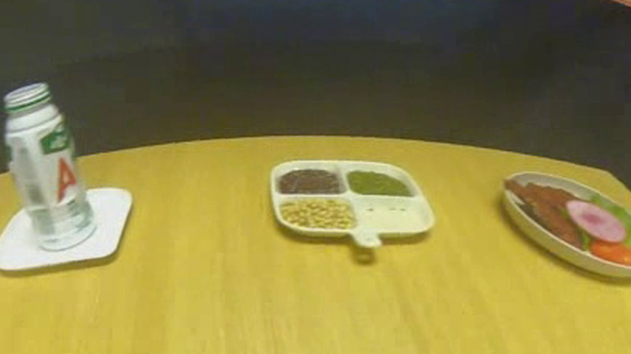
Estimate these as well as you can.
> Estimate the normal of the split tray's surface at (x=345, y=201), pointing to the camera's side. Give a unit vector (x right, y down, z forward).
(0.09, -0.88, -0.47)
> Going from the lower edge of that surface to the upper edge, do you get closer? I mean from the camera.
No.
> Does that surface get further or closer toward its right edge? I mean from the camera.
Further.
